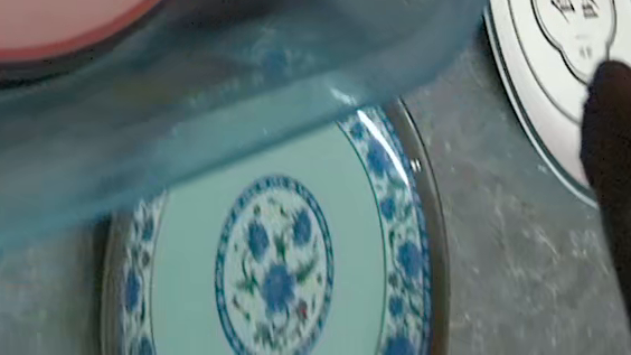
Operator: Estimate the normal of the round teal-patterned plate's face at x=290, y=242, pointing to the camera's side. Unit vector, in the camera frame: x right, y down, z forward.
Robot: (0.65, 0.07, -0.76)
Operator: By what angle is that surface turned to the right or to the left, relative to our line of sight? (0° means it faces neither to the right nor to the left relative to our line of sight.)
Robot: 39° to the right
